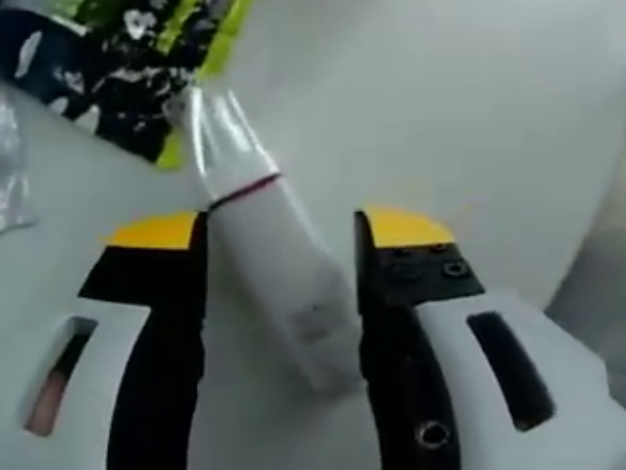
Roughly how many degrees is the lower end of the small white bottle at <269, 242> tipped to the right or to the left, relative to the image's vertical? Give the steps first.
Ends: lower <354, 388>; upper <194, 87>
Result: to the right by 28 deg
